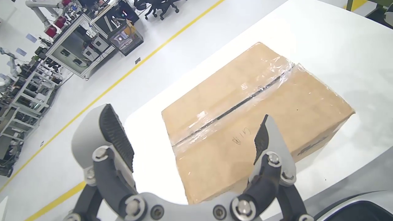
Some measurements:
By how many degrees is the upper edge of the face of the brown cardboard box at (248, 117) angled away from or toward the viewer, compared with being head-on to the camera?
26 deg away
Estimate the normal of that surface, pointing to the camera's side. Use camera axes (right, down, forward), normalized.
x=-0.39, y=-0.48, z=-0.79
